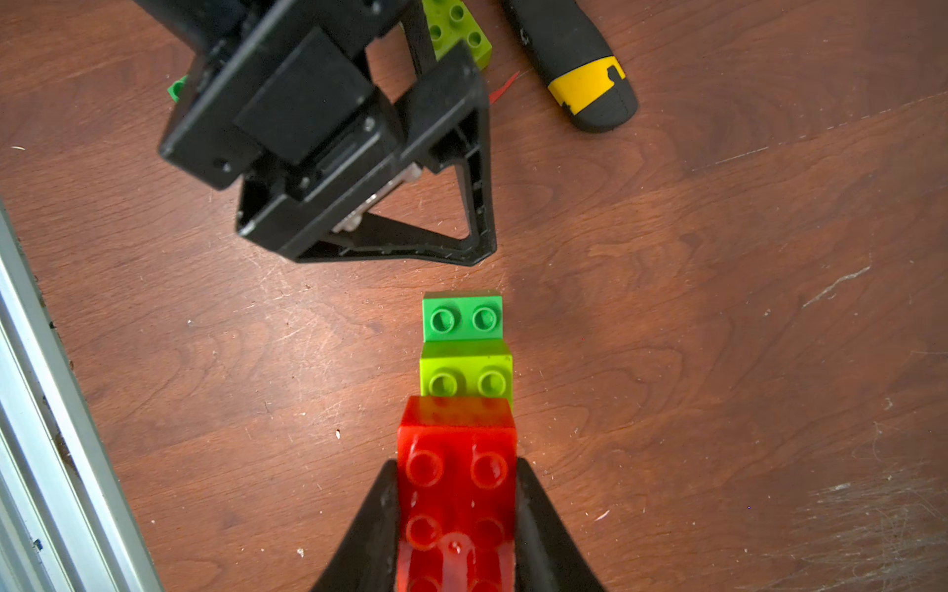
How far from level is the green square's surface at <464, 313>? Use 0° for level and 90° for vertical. 4 degrees
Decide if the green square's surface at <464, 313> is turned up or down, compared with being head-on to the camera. down
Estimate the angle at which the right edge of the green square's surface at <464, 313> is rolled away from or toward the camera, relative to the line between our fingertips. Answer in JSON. {"direction": "toward", "degrees": 1}
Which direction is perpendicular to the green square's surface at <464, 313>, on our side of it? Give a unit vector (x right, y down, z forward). (0.02, 0.18, -0.98)
